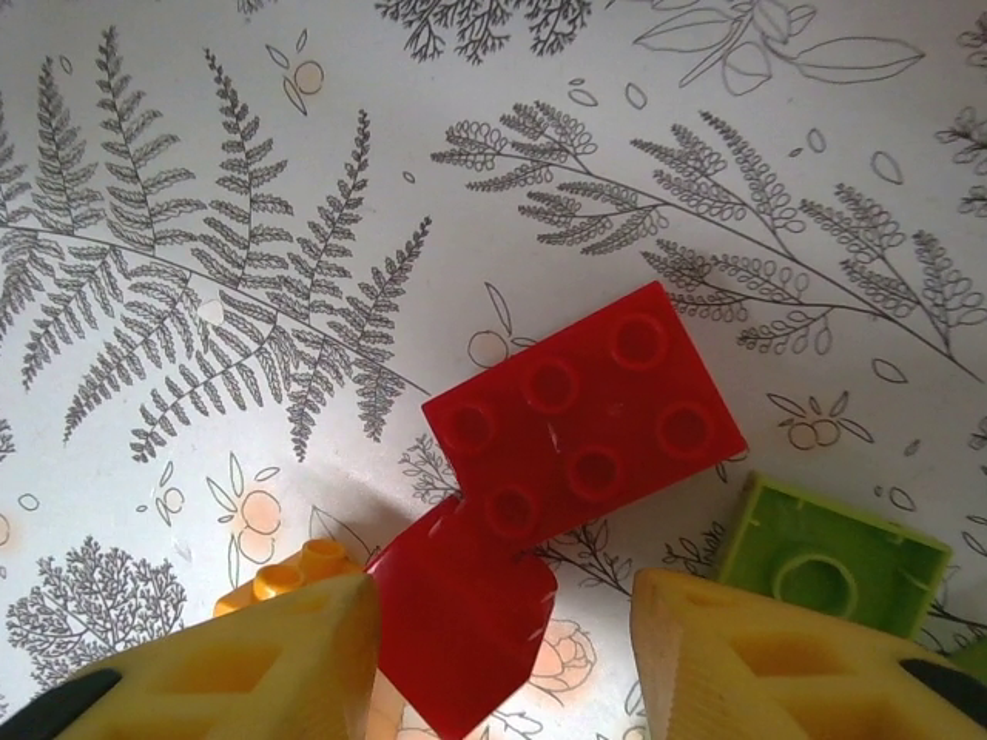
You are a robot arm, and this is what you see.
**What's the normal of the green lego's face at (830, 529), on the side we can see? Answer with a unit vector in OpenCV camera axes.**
(-0.28, -0.08, -0.96)

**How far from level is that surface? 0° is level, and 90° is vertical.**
7°

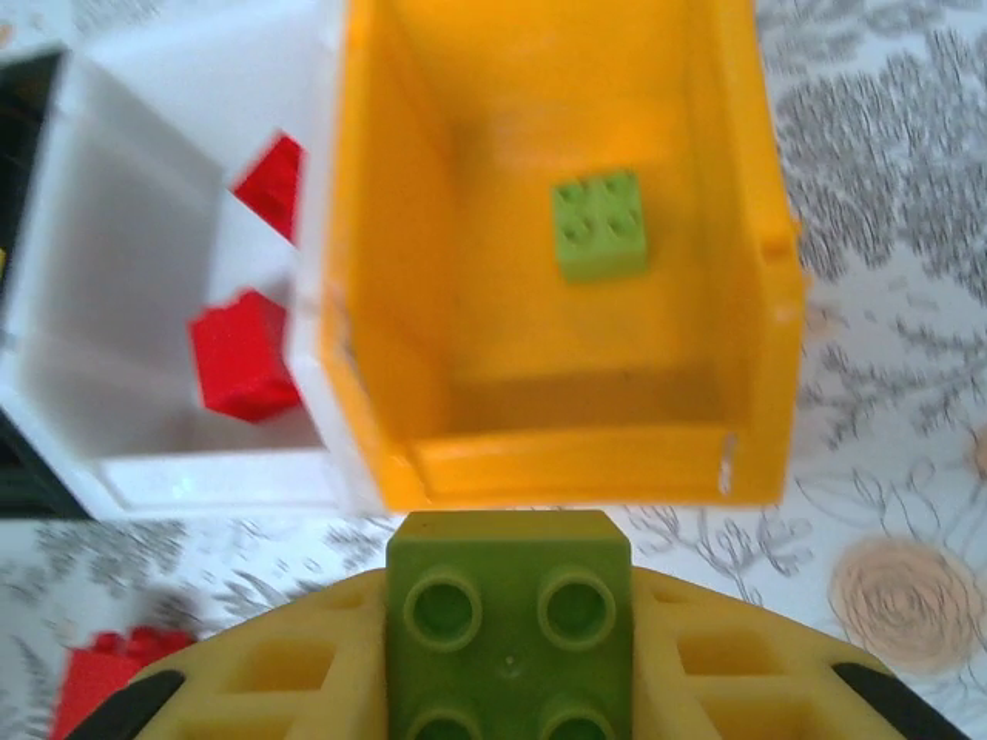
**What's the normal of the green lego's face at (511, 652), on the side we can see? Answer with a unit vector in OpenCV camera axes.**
(-0.04, -0.04, -1.00)

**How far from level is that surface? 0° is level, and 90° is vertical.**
18°

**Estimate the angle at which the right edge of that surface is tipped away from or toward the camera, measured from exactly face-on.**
1° toward

